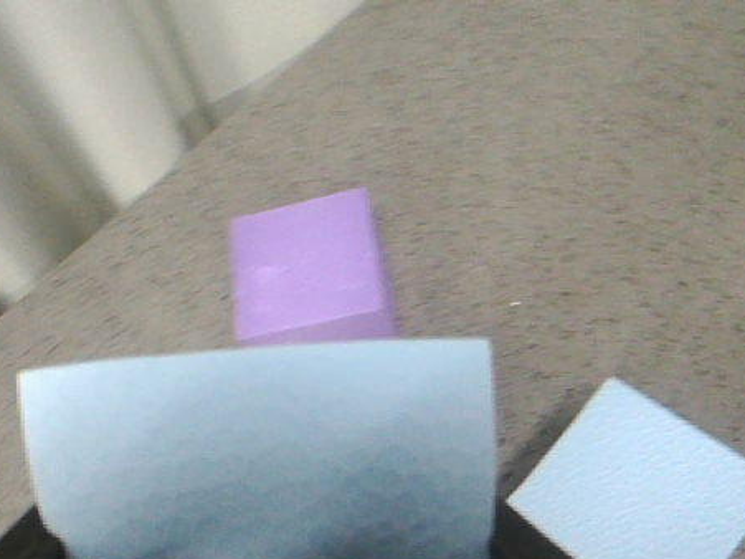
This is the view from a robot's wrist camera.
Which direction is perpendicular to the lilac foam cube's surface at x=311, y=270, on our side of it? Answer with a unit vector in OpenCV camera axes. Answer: (-0.15, -0.52, -0.84)
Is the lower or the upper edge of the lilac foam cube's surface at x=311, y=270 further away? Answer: the upper edge
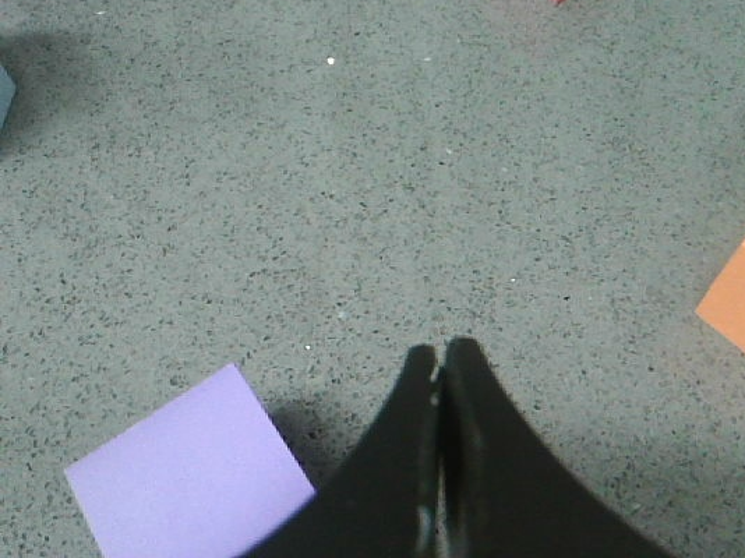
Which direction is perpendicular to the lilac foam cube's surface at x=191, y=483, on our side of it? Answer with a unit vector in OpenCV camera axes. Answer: (-0.05, -0.46, -0.89)
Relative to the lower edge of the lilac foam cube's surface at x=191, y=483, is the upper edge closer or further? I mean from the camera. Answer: further
